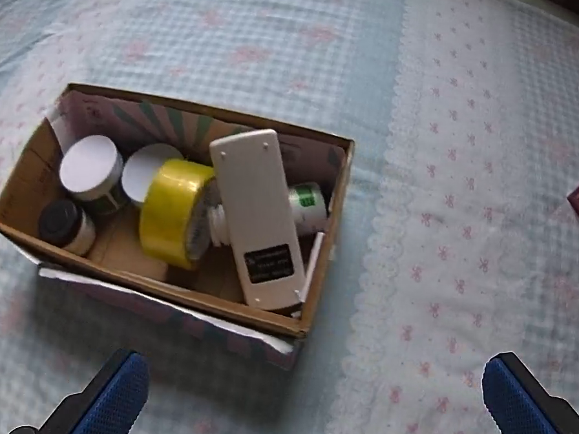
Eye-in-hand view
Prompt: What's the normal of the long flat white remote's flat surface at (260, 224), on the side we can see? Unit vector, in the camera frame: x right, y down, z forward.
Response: [0.07, 0.18, -0.98]

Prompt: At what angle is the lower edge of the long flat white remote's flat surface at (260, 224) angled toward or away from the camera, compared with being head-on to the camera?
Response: away by 12°

